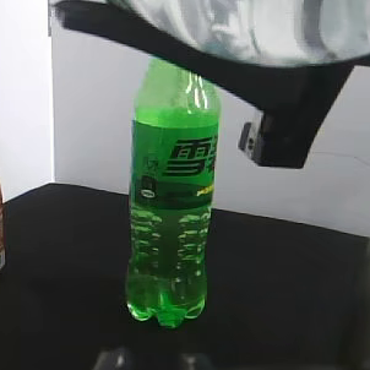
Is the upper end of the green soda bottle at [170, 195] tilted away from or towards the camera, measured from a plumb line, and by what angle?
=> 0 degrees
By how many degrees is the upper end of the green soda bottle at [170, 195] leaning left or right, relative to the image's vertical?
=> right by 5 degrees
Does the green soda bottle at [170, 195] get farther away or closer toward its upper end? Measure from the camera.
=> closer
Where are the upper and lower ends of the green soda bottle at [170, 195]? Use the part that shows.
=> [181, 60] and [160, 326]
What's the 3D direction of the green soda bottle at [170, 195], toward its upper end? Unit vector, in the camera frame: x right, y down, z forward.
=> [0.08, -0.95, -0.29]
